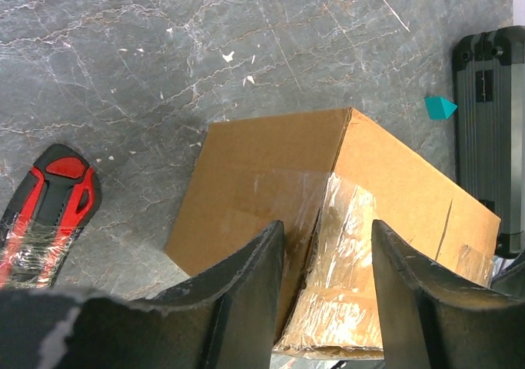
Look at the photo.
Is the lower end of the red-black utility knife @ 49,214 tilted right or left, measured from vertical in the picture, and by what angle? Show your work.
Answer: Ends: lower 17,287; upper 76,148
Result: 23 degrees left.
